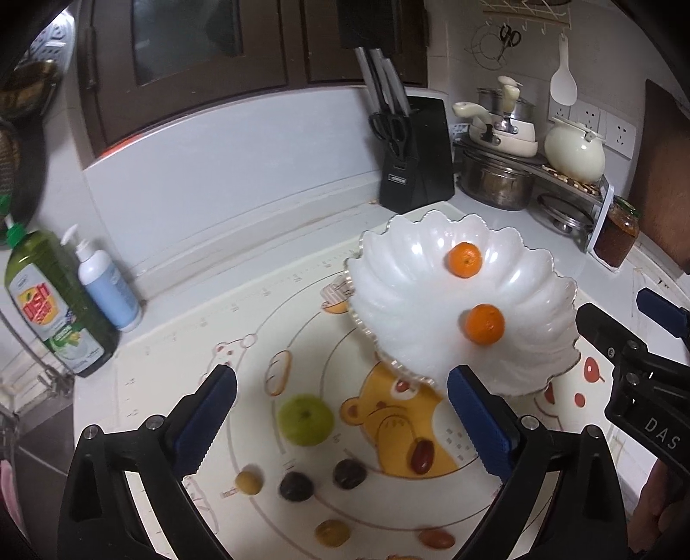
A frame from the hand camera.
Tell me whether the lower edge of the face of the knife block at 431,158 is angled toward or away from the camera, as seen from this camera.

away

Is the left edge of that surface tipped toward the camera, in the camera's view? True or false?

true

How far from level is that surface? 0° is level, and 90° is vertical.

90°

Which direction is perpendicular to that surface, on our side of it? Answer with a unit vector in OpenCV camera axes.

x=0.59, y=0.50, z=-0.63

